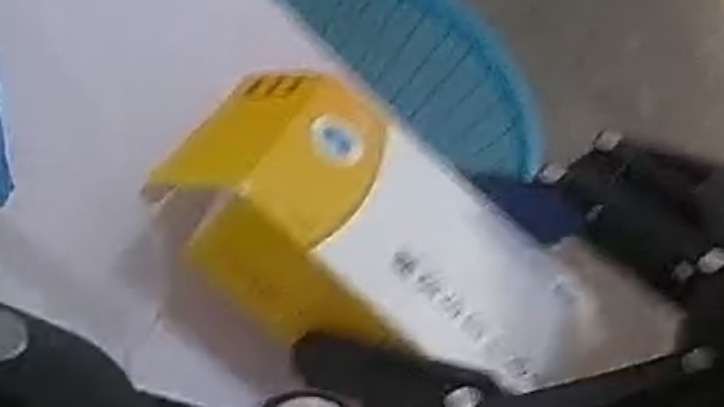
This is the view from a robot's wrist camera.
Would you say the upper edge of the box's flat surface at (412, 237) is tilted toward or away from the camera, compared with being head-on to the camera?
Away from the camera.
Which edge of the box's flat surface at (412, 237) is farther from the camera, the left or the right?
The right edge.
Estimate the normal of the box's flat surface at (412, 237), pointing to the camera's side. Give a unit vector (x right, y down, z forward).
(0.57, -0.57, -0.59)
